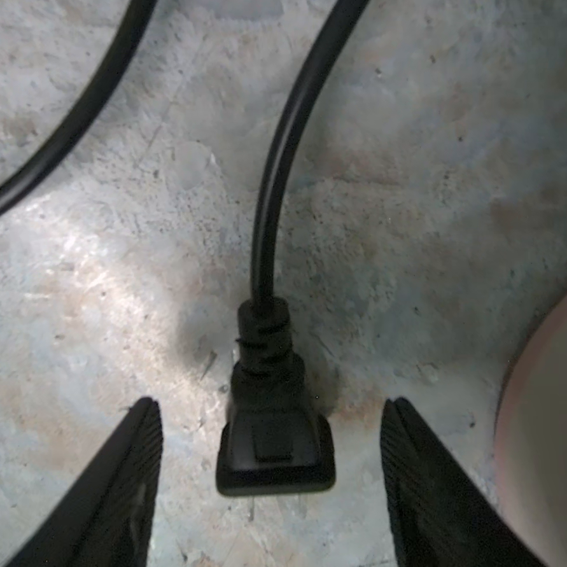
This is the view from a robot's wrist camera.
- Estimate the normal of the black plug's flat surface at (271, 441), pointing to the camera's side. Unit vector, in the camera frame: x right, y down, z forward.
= x=0.02, y=0.17, z=-0.99
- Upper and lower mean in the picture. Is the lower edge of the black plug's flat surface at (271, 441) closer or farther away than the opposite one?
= farther away
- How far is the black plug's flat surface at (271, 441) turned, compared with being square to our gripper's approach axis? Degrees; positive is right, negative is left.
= -1
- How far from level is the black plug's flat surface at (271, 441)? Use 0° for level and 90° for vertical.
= 15°
